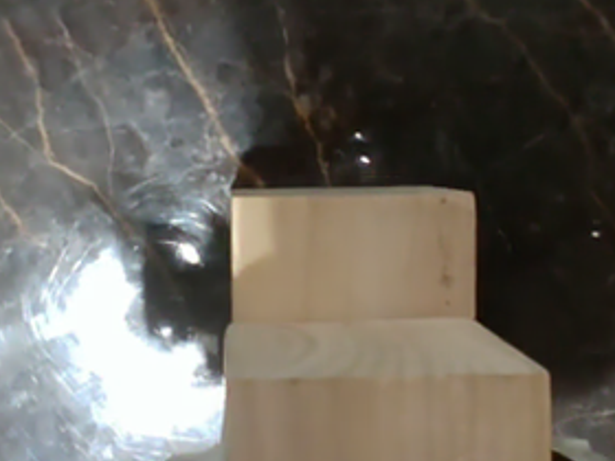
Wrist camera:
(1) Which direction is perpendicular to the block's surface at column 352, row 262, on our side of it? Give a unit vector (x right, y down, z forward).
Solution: x=0.08, y=0.06, z=-0.99
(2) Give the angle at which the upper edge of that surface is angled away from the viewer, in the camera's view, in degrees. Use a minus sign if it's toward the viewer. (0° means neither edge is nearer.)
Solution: -5
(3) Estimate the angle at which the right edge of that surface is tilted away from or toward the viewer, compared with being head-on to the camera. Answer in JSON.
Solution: {"direction": "away", "degrees": 7}
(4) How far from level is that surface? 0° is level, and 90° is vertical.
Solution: 1 degree
